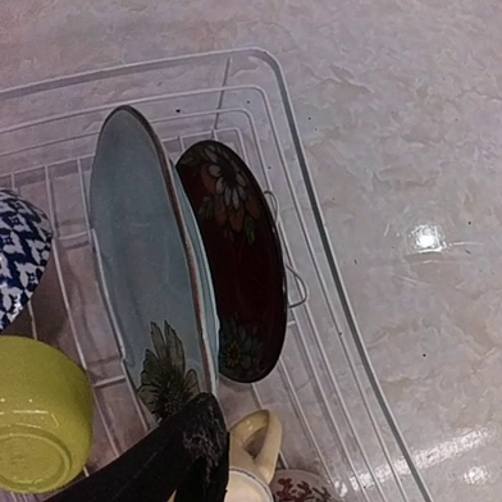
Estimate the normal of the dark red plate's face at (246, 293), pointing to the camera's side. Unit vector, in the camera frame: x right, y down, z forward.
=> (-0.88, 0.05, -0.48)
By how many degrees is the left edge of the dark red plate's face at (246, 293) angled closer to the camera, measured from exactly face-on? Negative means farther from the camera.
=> -62
